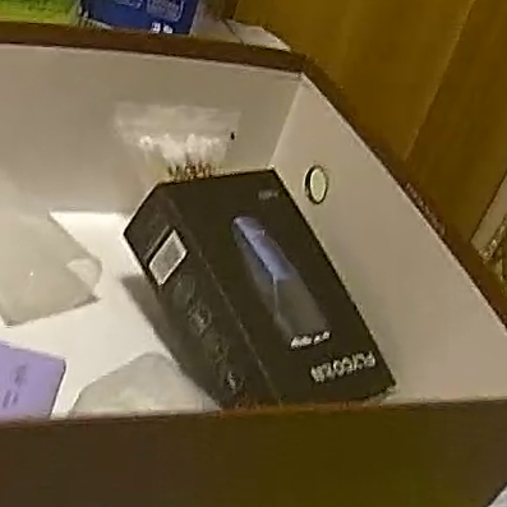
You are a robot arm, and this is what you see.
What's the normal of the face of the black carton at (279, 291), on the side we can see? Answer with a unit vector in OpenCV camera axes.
x=0.49, y=-0.56, z=-0.67

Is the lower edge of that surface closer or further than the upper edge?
Closer

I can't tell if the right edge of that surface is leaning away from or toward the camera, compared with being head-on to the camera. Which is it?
Away

